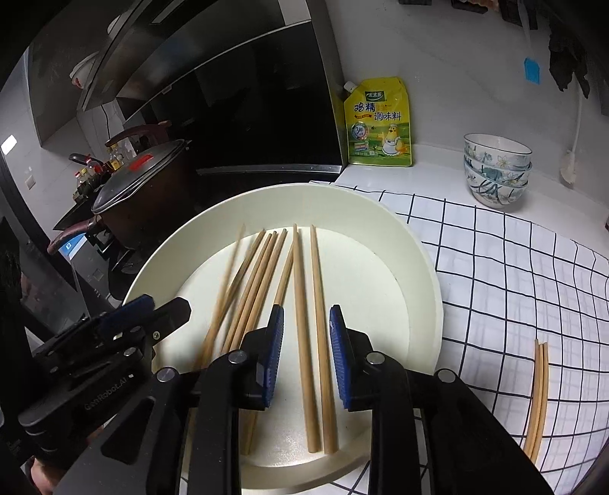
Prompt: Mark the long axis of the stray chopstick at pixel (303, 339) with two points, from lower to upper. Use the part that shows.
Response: (313, 452) and (294, 224)

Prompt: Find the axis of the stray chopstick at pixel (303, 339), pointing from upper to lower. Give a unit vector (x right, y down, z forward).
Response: [0.07, 0.70, -0.71]

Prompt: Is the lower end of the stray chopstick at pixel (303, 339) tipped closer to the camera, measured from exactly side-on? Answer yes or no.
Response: yes

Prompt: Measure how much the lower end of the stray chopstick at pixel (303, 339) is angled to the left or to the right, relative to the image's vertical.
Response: 5° right

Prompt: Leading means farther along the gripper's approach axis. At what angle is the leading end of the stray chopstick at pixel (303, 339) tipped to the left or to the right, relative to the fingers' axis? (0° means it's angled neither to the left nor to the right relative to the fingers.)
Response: 5° left

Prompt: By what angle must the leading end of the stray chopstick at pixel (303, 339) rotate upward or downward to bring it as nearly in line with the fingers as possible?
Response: turn it 33° down

